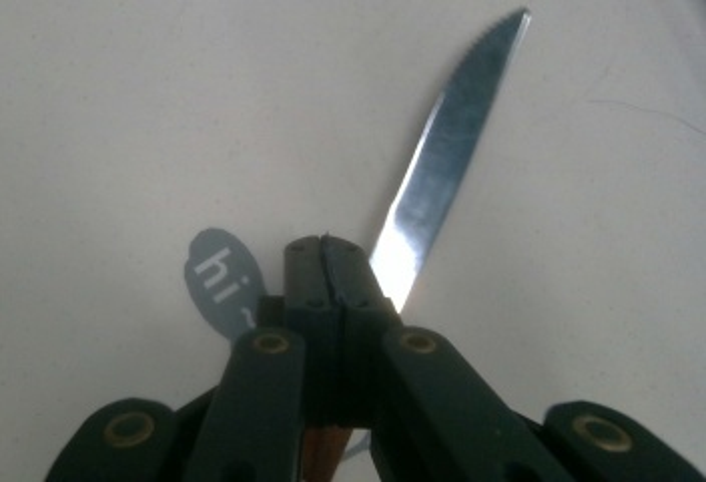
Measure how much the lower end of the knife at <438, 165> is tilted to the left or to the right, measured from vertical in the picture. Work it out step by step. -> Ends: lower <380, 300>; upper <507, 4>
Result: To the left by 23 degrees
